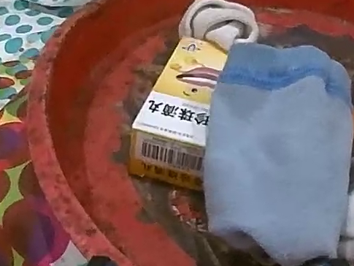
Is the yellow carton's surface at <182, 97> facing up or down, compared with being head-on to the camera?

Up.

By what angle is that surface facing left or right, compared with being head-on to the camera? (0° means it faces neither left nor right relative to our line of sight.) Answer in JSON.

{"direction": "right", "degrees": 7}

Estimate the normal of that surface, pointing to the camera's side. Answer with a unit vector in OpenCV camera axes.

(0.06, -0.73, -0.68)

